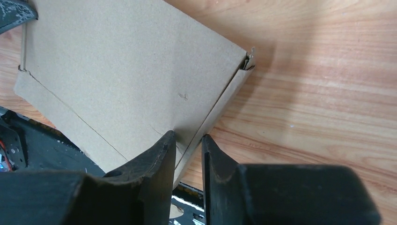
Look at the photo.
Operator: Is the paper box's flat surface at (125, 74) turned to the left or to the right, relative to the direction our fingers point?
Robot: To the left.
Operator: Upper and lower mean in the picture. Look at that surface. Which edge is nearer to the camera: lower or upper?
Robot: The upper edge.
